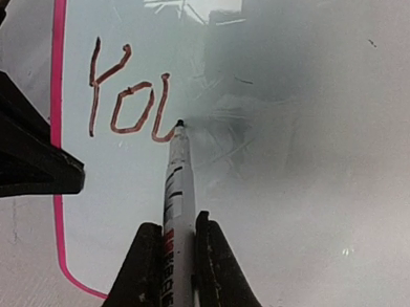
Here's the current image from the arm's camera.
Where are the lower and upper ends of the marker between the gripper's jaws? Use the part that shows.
177,306 and 181,121

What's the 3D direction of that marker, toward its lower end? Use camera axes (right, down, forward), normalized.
x=0.06, y=0.44, z=-0.90

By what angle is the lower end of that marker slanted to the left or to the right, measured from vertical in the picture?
To the left by 1°

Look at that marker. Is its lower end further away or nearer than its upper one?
Nearer

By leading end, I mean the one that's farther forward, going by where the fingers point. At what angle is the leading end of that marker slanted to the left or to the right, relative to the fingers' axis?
To the right by 1°

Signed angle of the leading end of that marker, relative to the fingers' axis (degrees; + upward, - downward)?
-16

